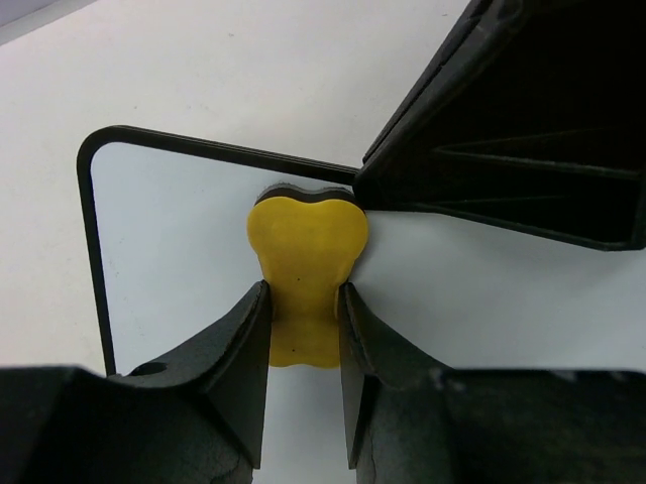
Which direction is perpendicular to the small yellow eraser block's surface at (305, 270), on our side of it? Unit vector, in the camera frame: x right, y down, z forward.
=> [-0.02, 0.39, -0.92]
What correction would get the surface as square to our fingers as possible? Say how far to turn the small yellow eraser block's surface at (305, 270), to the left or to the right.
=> turn it right by 1°
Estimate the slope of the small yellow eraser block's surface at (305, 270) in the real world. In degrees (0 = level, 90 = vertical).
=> 36°
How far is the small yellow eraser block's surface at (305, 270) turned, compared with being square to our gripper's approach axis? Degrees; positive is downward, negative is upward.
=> -27
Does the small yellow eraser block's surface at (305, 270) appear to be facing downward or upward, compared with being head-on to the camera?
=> down
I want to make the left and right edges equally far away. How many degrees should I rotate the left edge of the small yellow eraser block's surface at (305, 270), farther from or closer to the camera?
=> turn it closer to the camera by 4°
